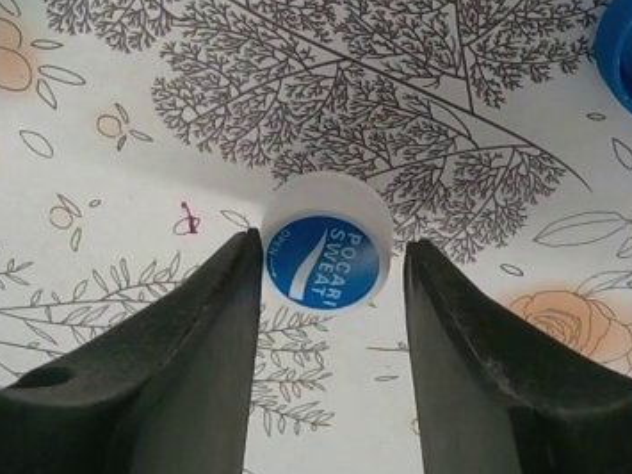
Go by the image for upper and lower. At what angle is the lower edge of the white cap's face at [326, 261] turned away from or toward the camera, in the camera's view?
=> Away by 23°
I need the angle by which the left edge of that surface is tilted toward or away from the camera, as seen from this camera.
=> Away by 5°
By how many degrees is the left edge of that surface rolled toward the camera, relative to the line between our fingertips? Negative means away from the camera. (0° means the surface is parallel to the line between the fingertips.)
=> -4
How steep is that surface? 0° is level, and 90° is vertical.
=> 11°
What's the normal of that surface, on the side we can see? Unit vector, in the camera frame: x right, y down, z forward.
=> [-0.10, 0.36, -0.93]
